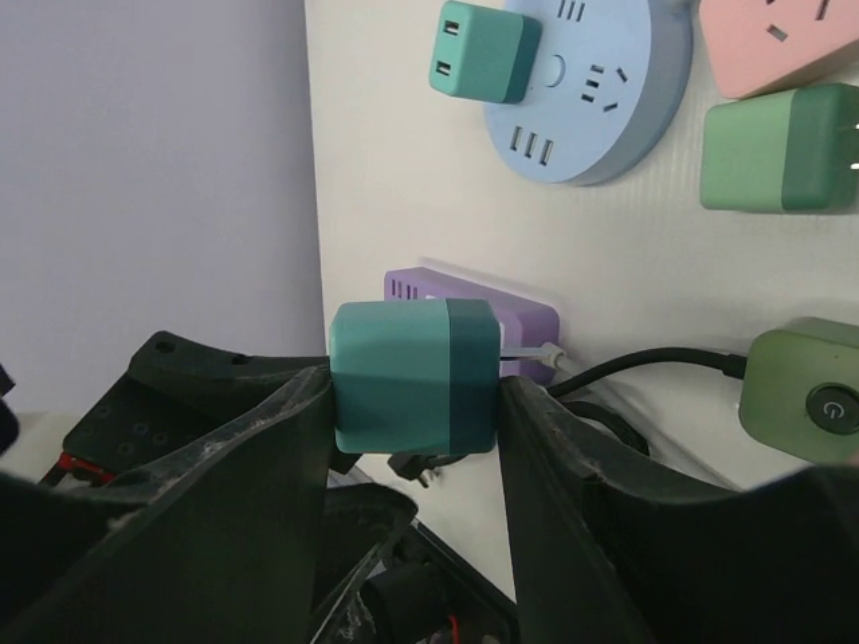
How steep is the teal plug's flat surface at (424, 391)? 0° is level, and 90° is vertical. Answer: 54 deg
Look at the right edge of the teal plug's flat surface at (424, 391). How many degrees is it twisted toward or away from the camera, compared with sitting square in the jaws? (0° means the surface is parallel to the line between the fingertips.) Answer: Toward by 2 deg
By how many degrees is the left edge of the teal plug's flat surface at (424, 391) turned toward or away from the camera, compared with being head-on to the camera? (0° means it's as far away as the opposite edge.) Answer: Away by 3 deg
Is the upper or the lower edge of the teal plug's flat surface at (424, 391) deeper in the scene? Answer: Lower
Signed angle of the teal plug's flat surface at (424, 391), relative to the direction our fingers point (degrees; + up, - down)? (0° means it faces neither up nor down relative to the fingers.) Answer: 39
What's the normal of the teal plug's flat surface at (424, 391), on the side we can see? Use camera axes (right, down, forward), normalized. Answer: [-0.03, 0.19, -0.98]
